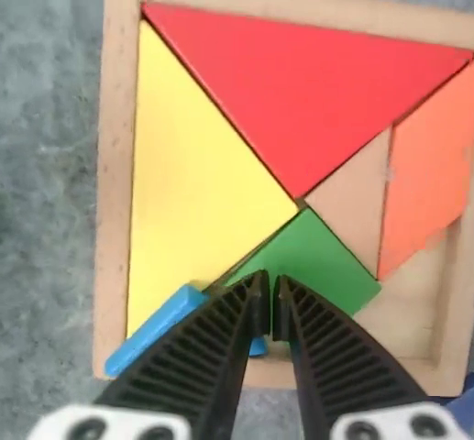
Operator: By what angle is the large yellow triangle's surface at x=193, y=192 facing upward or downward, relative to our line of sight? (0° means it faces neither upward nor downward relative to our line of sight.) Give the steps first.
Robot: Normal (right, down, forward): [-0.07, 0.13, -0.99]
Result: Down by 3°
